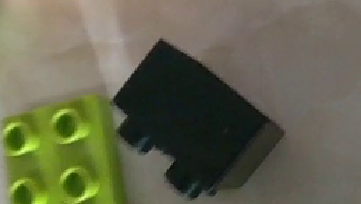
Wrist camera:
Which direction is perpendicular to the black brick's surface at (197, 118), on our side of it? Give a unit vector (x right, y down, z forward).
[-0.29, -0.08, -0.95]

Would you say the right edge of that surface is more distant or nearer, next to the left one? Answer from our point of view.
nearer

